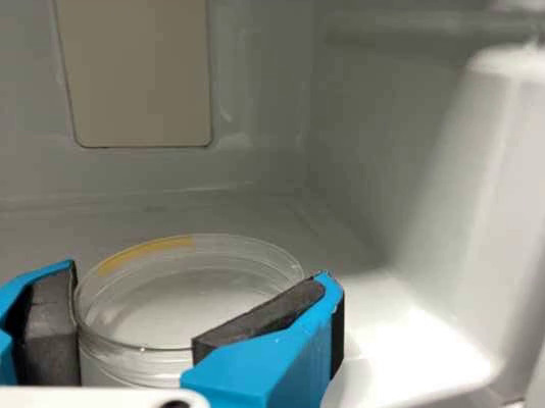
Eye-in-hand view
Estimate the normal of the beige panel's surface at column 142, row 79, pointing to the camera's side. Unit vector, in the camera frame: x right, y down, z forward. x=0.23, y=0.35, z=-0.91
